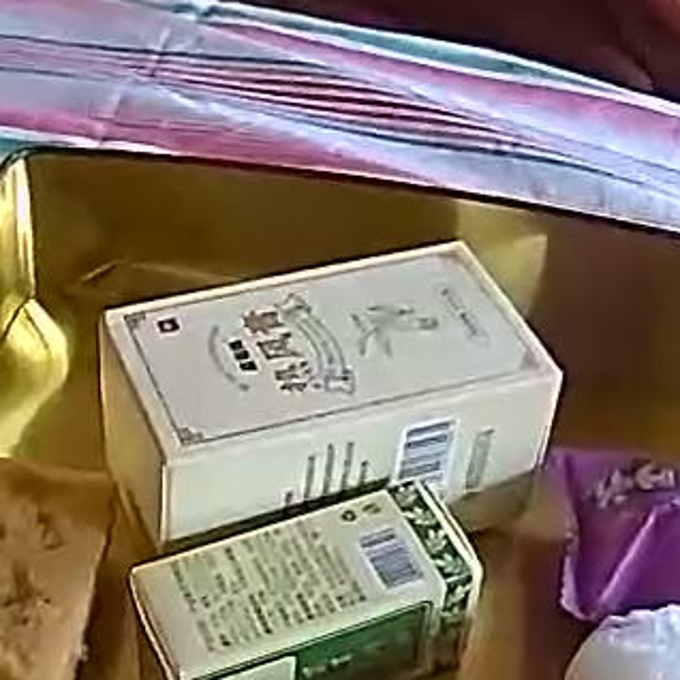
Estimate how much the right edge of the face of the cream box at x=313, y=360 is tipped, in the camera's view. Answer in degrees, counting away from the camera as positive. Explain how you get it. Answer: Normal (right, down, forward): (0.11, -0.72, -0.69)
Result: 8
